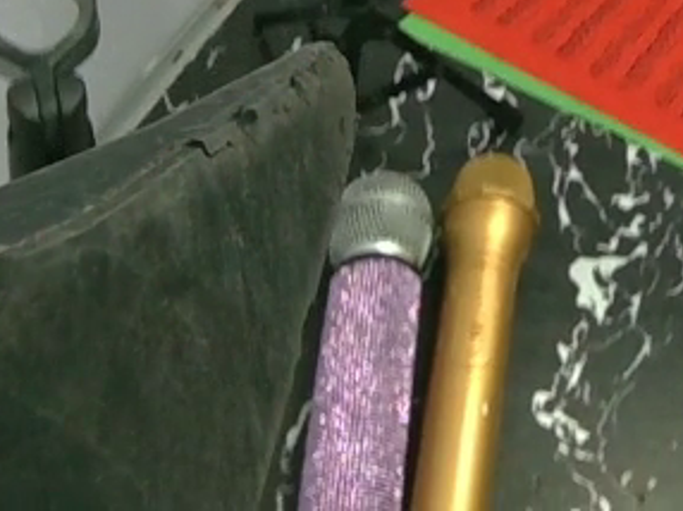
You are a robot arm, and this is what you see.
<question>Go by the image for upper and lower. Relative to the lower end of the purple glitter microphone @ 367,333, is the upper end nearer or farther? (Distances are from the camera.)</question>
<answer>farther</answer>
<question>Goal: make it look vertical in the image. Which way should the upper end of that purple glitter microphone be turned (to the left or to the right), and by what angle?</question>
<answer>turn it left by 7°</answer>
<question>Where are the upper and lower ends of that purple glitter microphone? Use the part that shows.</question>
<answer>388,172 and 346,510</answer>
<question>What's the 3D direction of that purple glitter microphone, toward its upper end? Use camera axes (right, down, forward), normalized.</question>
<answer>[0.10, -0.80, 0.60]</answer>
